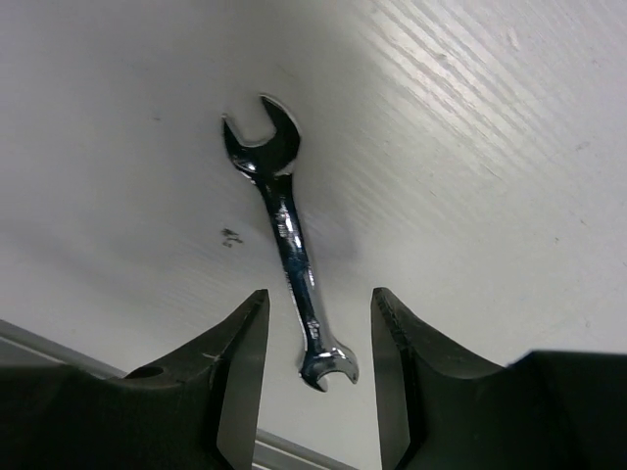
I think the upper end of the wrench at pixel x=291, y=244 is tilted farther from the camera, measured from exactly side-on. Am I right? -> No
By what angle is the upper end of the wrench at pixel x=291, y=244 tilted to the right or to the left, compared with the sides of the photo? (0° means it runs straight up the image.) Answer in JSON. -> {"direction": "left", "degrees": 15}
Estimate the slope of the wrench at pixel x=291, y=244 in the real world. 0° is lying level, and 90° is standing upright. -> 1°
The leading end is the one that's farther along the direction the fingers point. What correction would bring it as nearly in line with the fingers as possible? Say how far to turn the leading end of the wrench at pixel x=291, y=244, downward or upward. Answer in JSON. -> {"turn": "down", "degrees": 74}
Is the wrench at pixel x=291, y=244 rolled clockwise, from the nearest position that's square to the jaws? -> No
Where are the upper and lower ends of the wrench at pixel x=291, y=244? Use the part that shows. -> x=250, y=98 and x=331, y=389
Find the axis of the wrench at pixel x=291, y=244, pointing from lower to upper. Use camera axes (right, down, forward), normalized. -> [-0.20, -0.84, -0.51]
